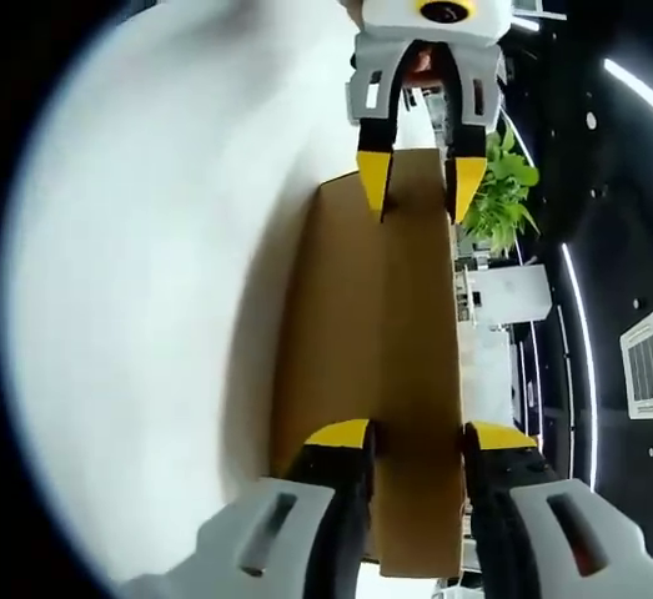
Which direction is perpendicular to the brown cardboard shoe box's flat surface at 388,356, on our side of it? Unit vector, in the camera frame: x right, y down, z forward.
[-0.55, -0.41, -0.73]

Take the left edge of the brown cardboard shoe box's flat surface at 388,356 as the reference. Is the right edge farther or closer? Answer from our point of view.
closer

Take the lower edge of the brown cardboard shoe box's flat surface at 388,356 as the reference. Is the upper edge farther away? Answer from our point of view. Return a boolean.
true

